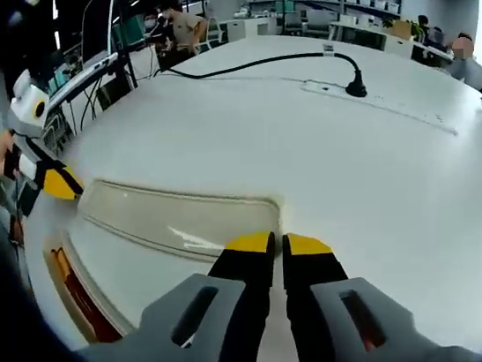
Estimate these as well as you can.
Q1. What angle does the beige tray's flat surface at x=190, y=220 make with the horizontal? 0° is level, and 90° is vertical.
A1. 1°

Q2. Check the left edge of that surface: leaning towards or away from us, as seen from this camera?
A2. away from us

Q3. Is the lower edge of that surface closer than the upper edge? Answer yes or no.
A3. yes

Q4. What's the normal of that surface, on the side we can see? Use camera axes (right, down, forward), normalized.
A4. x=-0.17, y=-0.60, z=-0.78

